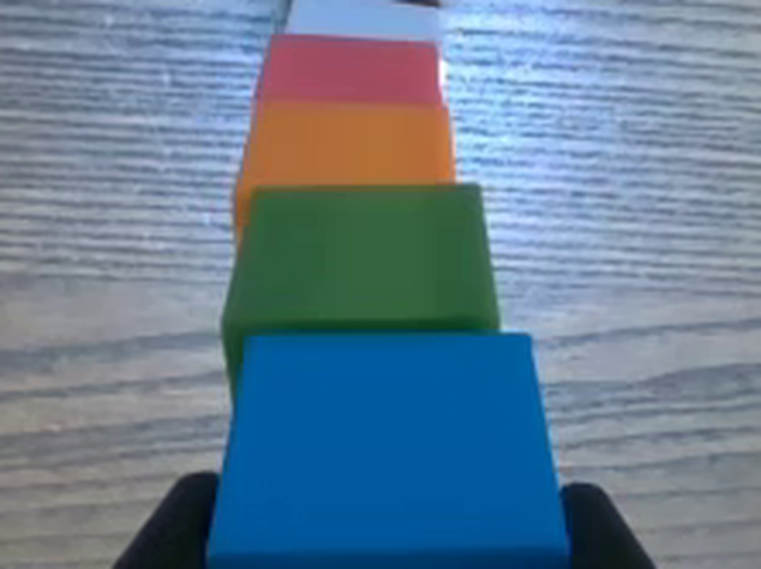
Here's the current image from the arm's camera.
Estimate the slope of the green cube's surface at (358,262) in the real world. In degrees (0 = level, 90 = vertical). 82 degrees.
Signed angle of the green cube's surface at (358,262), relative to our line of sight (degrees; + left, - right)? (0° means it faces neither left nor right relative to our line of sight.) 0
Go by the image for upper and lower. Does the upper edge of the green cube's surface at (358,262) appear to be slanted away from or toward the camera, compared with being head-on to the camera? Away from the camera.
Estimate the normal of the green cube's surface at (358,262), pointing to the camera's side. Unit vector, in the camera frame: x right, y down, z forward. (0.01, -0.76, -0.64)
